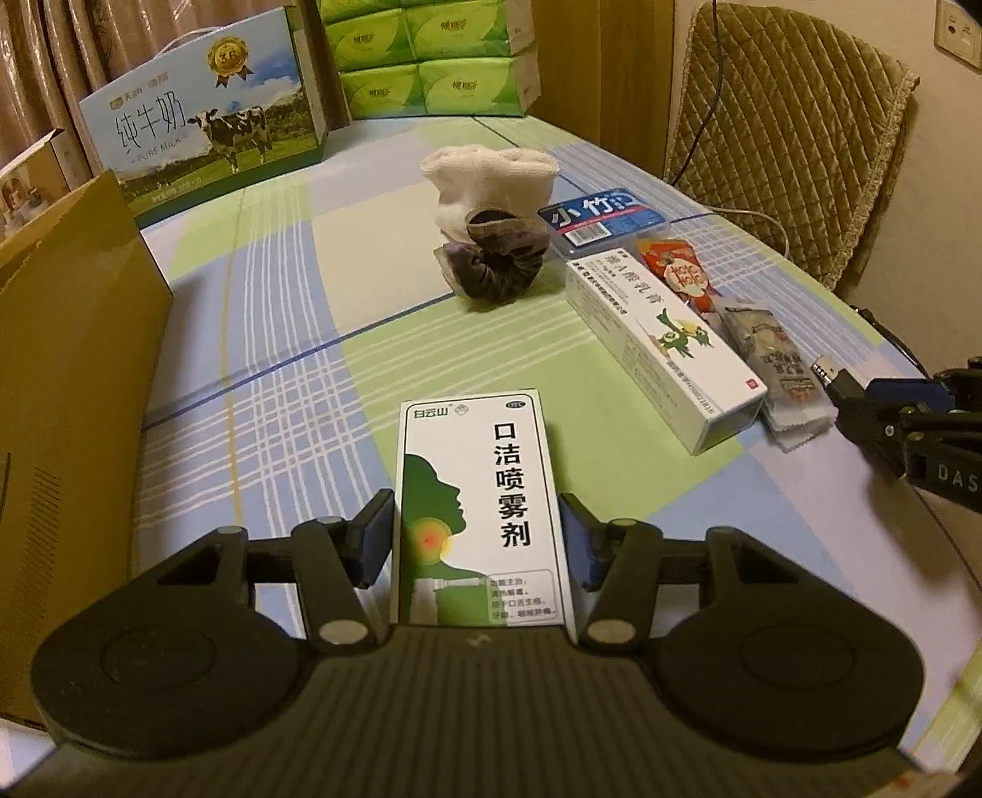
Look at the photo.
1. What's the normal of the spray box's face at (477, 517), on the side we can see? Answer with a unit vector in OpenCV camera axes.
[-0.06, -0.64, -0.76]
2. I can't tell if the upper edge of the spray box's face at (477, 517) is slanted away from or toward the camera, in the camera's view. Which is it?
away
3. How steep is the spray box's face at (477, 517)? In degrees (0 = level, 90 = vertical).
2 degrees
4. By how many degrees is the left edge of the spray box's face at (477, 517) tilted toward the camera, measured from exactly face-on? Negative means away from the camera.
-5
